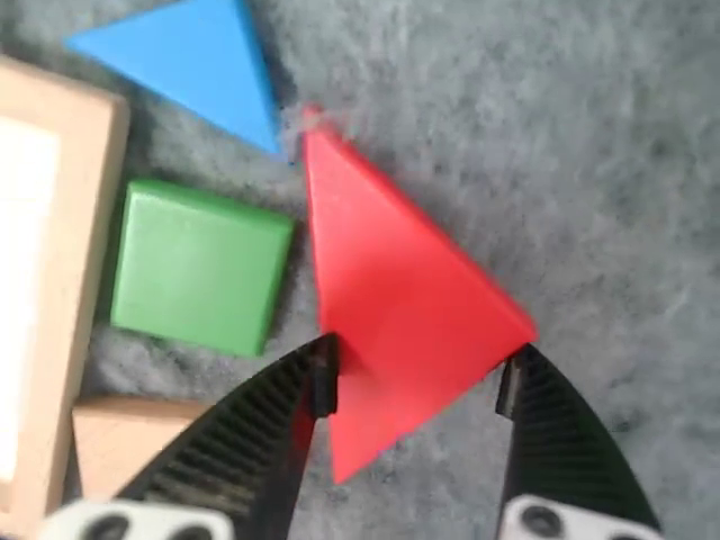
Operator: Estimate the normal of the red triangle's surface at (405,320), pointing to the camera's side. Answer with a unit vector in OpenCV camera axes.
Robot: [-0.19, 0.41, -0.89]
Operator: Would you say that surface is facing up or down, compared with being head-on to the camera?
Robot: down
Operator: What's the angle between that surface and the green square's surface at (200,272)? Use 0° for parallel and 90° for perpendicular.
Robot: 11 degrees
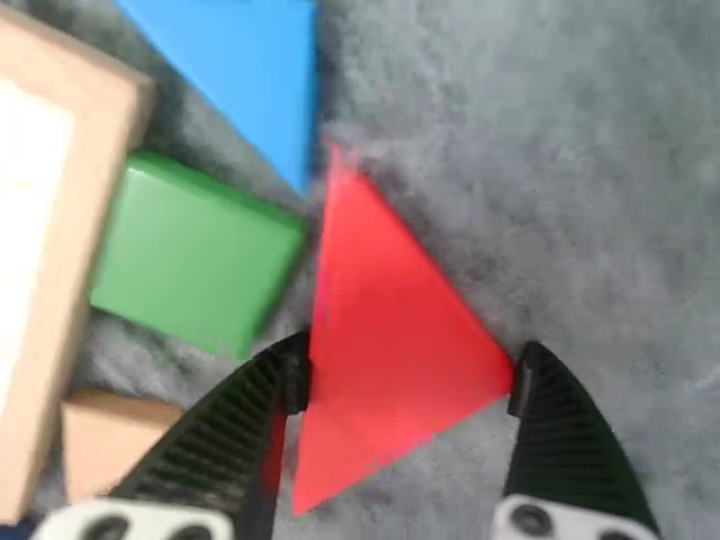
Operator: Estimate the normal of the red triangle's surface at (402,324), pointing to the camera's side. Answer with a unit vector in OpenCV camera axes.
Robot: [0.01, 0.37, -0.93]
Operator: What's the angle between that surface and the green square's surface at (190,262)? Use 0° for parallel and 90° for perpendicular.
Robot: 5 degrees
